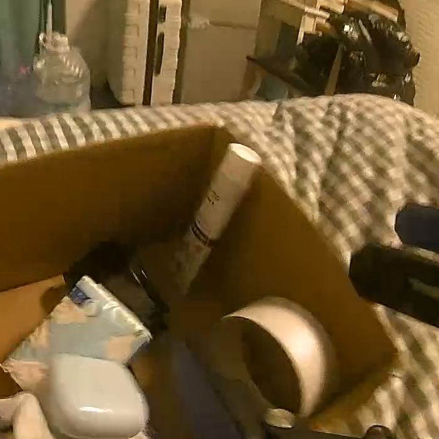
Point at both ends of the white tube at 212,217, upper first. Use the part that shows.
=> 247,147 and 173,286
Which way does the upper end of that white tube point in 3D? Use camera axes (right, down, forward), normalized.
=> (0.42, -0.73, -0.53)
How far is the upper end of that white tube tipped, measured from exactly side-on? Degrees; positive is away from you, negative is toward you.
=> -34
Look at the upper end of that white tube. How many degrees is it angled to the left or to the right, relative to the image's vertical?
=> right by 28 degrees
